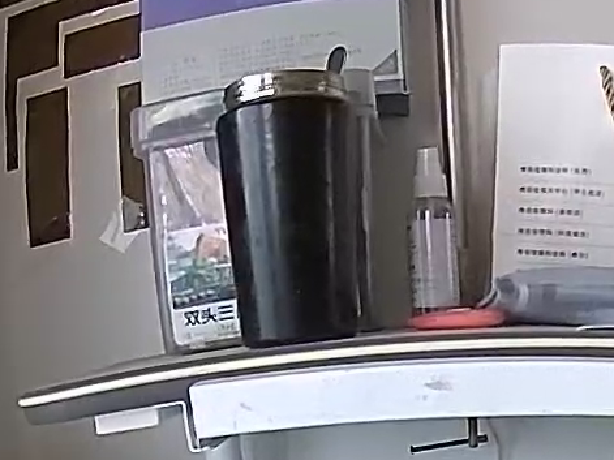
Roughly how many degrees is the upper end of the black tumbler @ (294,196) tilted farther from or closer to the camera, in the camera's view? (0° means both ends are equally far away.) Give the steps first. Ends: upper (284,53); lower (308,343)
Axis, lower to upper (right, down, forward): (-0.10, -0.99, 0.07)
Result: 7 degrees farther
